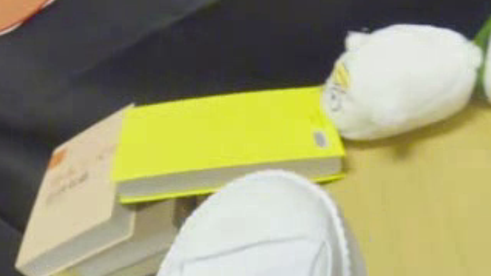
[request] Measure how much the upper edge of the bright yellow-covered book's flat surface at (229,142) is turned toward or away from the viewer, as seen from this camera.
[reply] away from the viewer by 53°
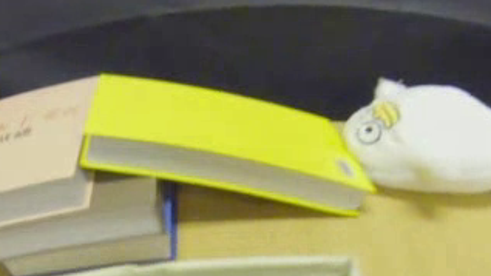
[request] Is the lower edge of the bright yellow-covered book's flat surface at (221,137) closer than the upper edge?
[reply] yes
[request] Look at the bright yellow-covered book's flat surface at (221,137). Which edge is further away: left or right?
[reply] the right edge
